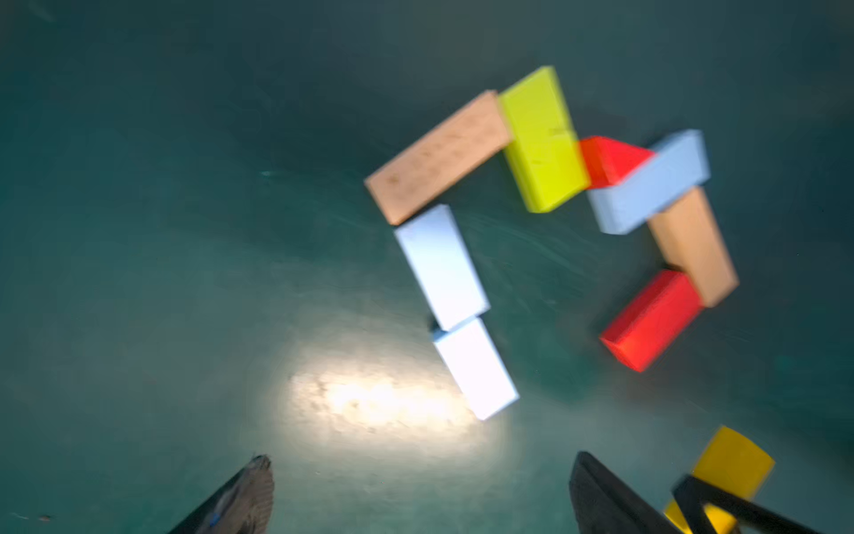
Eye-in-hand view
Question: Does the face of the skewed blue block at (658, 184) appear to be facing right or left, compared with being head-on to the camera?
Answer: right

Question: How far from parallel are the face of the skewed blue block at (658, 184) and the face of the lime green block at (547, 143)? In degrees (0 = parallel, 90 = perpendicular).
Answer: 2°

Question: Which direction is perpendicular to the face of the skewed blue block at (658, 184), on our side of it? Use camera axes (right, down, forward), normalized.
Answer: (0.20, 0.23, -0.95)

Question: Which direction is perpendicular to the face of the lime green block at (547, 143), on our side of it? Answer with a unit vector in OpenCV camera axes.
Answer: (0.17, 0.22, -0.96)

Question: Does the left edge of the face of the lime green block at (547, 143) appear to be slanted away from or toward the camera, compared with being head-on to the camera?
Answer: toward

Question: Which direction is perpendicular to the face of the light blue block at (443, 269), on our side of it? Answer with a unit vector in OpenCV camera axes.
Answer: (0.17, 0.21, -0.96)

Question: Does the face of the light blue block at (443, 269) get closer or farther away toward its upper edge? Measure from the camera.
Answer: closer

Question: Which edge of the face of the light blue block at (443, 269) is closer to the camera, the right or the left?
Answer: left

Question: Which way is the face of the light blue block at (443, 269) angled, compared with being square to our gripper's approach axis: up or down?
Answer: up

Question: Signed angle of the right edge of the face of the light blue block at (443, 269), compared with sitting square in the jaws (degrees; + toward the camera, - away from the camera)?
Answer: -9

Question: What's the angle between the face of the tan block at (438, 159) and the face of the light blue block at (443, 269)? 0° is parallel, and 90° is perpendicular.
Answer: 1°

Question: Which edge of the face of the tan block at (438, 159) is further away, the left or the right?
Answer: right

